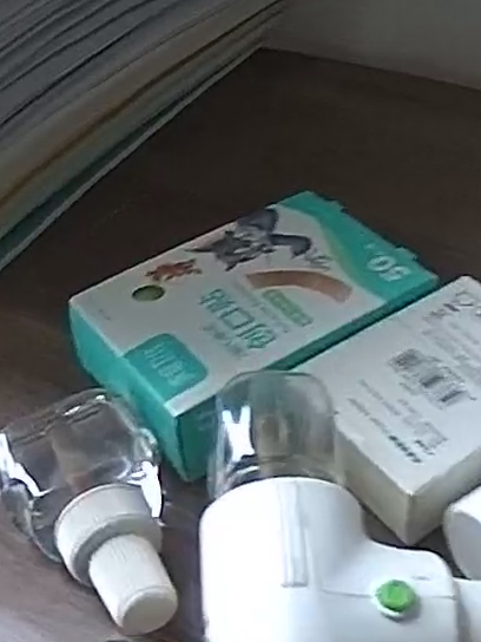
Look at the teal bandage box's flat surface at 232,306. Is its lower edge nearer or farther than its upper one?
nearer

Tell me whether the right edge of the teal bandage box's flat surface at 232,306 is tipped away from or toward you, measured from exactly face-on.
toward

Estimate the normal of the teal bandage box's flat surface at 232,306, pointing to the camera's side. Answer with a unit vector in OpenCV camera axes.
x=-0.08, y=-0.76, z=-0.65

